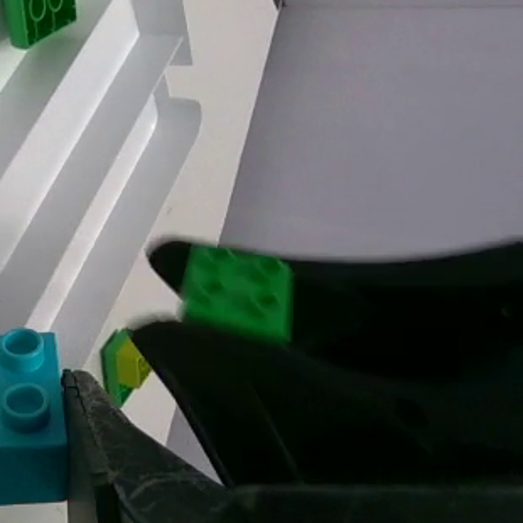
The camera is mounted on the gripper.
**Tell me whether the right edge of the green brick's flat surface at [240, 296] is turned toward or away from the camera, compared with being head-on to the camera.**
away

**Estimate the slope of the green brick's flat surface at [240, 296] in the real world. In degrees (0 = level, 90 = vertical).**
74°

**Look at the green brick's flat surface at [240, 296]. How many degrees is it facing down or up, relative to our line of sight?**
up by 32°

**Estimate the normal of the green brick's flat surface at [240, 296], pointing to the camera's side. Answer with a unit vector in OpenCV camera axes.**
[0.24, -0.56, -0.79]

